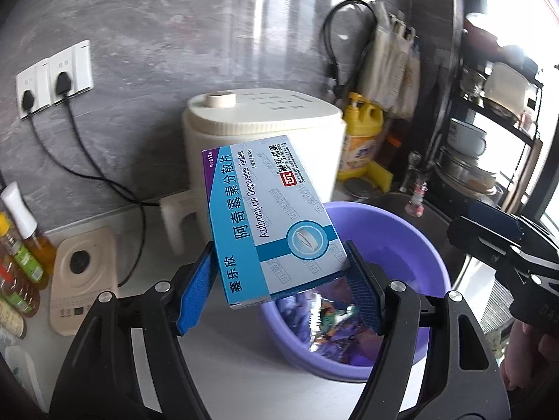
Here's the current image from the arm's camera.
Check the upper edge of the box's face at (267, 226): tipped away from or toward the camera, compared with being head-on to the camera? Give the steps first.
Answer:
Normal (right, down, forward): [0.04, -0.51, -0.86]
Result: Away.
